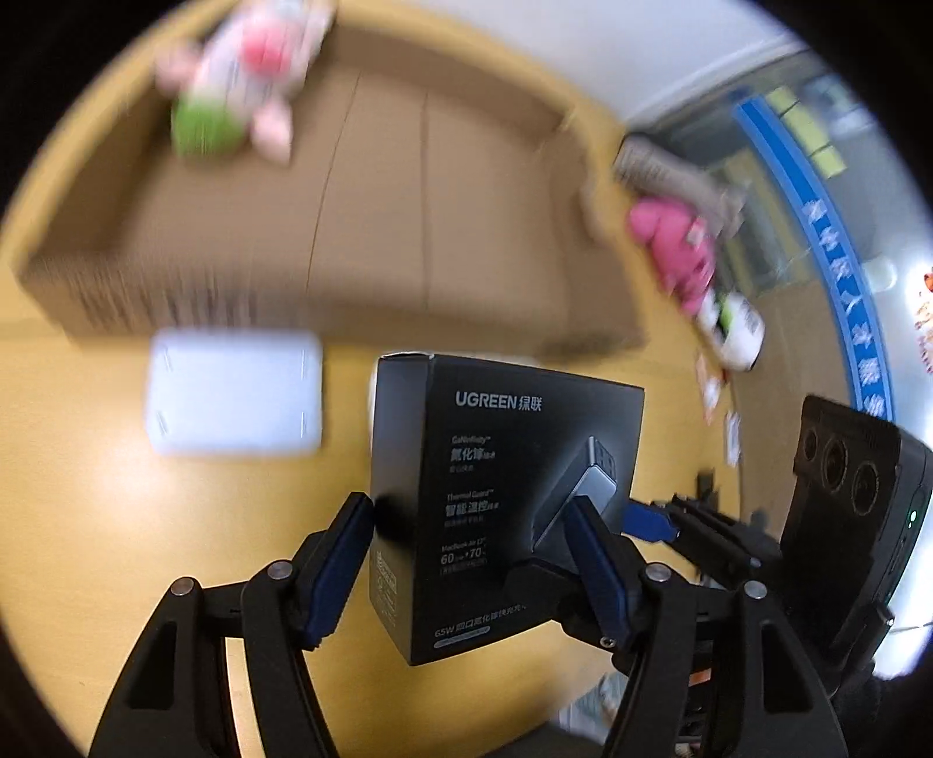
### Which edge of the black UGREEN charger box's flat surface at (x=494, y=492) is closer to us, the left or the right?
left

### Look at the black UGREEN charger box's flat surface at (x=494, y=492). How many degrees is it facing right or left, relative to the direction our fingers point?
26 deg right

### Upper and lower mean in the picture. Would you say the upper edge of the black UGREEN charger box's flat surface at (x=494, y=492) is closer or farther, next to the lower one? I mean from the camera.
closer

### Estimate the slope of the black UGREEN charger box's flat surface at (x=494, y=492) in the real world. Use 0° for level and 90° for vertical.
19 deg

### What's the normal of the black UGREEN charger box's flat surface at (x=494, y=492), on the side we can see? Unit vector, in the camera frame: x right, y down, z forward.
(0.45, 0.11, -0.89)

